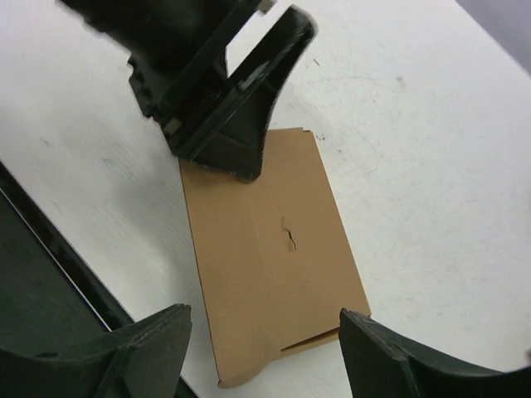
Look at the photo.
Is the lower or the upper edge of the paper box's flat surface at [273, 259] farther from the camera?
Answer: upper
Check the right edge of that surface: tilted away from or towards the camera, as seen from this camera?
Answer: away
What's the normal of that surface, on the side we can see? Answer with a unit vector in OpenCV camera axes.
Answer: [0.42, -0.35, -0.84]
